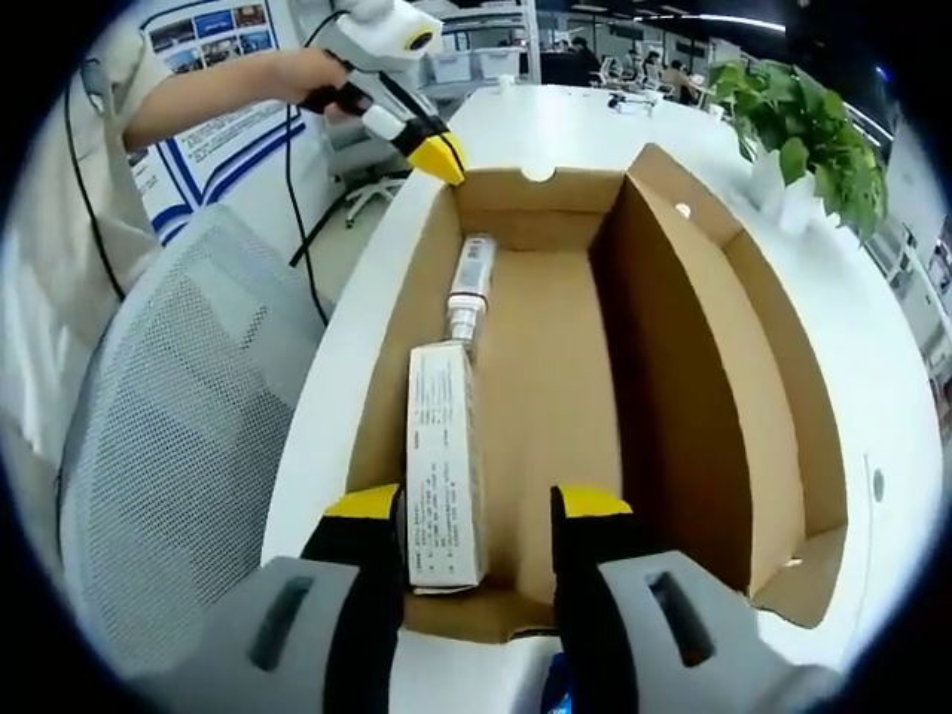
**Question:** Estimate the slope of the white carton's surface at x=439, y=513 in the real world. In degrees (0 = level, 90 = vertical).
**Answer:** 2 degrees

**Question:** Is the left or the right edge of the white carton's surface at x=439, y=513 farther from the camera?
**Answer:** the left edge

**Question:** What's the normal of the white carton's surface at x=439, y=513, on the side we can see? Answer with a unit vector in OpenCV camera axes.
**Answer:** [-0.12, -0.58, -0.81]

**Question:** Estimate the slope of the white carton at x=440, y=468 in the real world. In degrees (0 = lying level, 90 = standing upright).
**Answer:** 1 degree

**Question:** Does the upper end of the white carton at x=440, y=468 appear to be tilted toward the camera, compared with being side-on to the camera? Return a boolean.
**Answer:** false

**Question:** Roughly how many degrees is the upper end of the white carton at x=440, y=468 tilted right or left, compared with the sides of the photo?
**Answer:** 2 degrees left

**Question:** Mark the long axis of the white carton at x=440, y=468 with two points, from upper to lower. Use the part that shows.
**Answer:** x=439, y=342 and x=446, y=592

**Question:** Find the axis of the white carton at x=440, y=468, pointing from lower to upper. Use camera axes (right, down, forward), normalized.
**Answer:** [-0.07, -0.82, 0.58]

